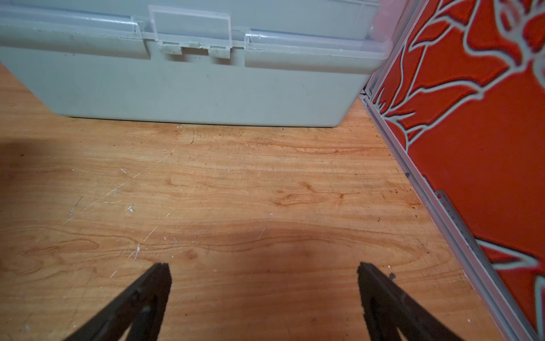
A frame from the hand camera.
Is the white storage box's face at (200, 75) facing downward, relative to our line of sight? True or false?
True
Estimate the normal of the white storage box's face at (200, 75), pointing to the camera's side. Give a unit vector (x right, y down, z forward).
[0.07, 0.87, -0.48]
